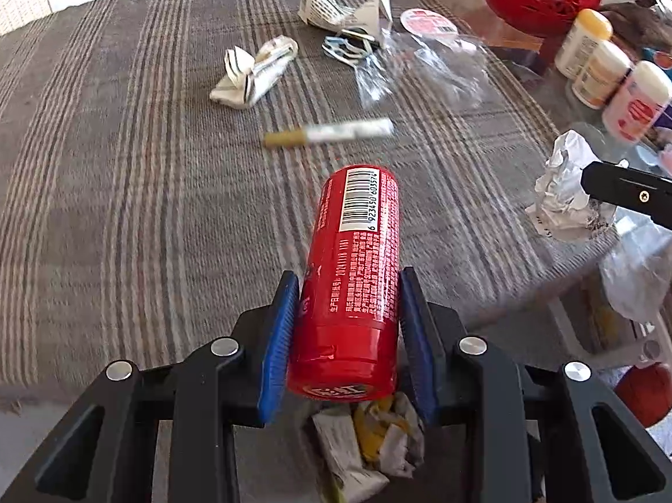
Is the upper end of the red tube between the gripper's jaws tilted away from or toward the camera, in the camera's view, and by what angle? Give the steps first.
Ends: upper [362, 165]; lower [338, 401]
Axis, lower to upper (right, down, forward): (0.11, -0.80, 0.59)
Result: away by 35 deg

